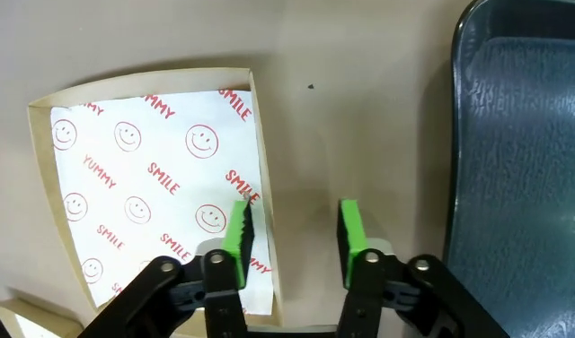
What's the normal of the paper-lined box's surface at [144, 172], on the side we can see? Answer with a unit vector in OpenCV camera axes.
x=-0.08, y=0.33, z=-0.94
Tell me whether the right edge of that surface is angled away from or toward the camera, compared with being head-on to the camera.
Toward.
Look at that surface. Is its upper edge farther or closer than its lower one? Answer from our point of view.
Closer.
